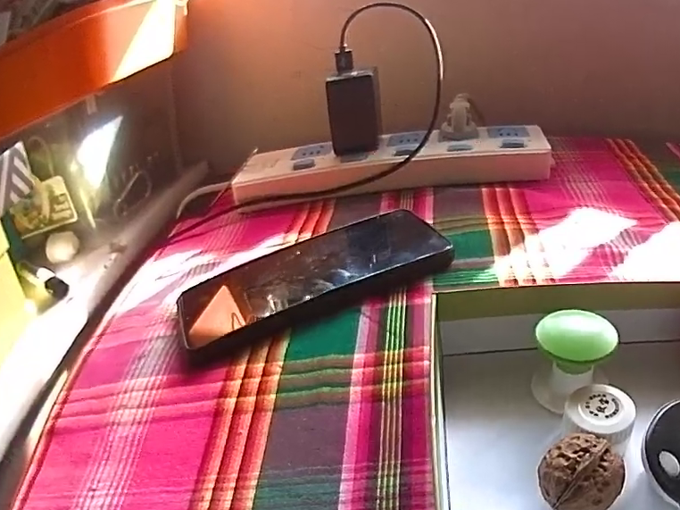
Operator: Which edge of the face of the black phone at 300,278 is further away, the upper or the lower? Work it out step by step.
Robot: Normal (right, down, forward): (-0.18, -0.87, -0.46)
Result: Upper.
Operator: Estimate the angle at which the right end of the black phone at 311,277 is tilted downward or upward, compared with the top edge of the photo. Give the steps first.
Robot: Ends: right 448,231; left 180,334
Result: 21 deg up.
